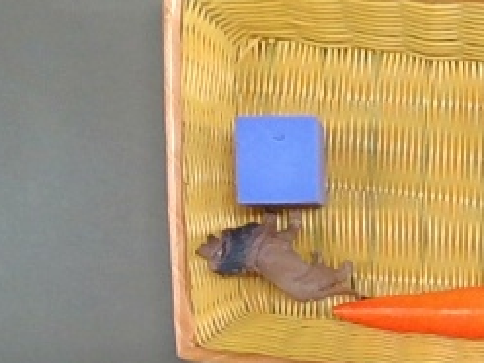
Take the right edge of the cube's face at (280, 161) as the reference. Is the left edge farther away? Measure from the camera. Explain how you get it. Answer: Normal (right, down, forward): (-0.20, -0.09, -0.98)
Result: yes
